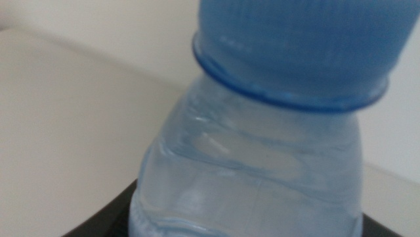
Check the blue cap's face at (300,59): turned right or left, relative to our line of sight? left
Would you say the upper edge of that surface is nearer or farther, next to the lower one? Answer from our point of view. nearer
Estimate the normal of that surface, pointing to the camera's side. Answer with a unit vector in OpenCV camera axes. [-0.53, 0.58, -0.62]
